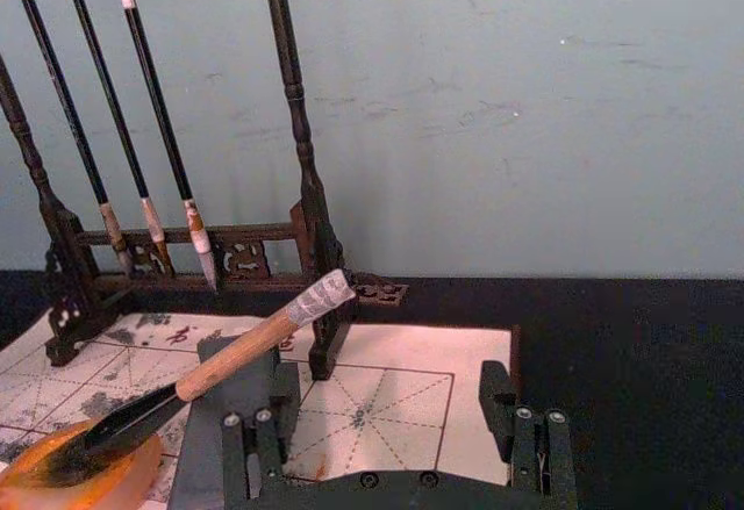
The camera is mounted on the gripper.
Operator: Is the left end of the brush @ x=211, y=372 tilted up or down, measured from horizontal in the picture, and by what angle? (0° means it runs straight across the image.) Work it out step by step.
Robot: Ends: left x=24, y=500; right x=347, y=278
Result: 34° down.
